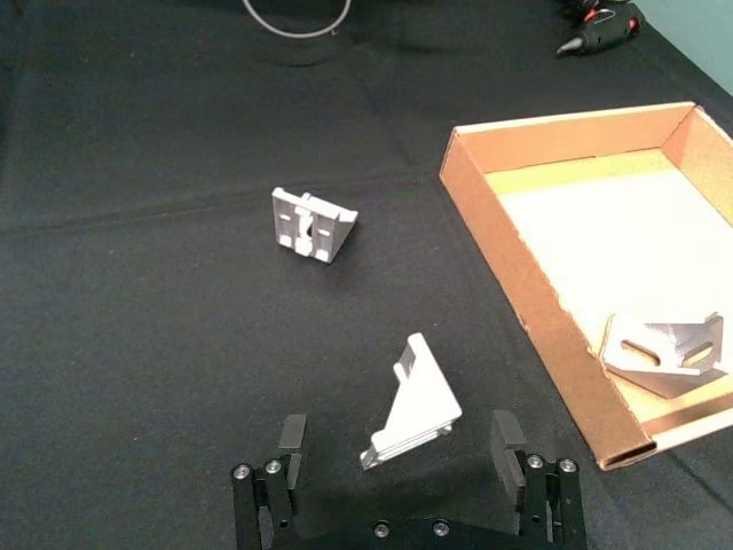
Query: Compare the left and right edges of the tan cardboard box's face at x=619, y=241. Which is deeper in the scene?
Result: right
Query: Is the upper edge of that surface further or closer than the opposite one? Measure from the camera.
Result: further
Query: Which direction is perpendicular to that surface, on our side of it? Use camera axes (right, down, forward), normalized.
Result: x=0.13, y=-0.55, z=-0.82
